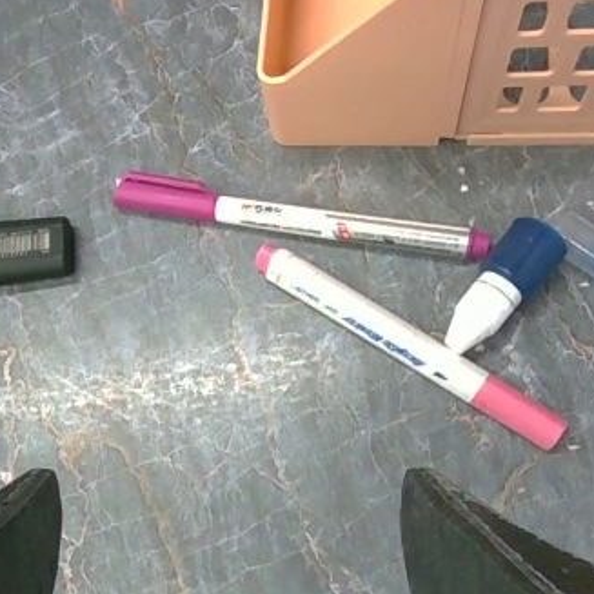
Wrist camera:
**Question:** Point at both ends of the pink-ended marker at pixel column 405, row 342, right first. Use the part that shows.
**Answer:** column 559, row 440 and column 259, row 251

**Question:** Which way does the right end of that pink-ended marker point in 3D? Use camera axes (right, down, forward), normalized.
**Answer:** [0.82, 0.52, -0.25]

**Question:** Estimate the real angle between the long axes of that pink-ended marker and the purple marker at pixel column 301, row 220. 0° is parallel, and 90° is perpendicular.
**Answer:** 23 degrees

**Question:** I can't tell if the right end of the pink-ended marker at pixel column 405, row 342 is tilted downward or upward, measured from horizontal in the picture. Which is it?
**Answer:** down

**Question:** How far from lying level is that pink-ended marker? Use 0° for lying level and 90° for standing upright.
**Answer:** 0 degrees

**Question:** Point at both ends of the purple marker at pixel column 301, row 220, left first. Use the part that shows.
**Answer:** column 114, row 192 and column 490, row 249

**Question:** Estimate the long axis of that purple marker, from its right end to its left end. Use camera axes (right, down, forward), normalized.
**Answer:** [-0.97, -0.17, 0.15]

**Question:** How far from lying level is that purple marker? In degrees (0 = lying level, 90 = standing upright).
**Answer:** 0 degrees

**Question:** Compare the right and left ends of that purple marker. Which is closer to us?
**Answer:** right

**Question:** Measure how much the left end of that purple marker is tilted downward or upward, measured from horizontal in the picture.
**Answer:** up by 9 degrees

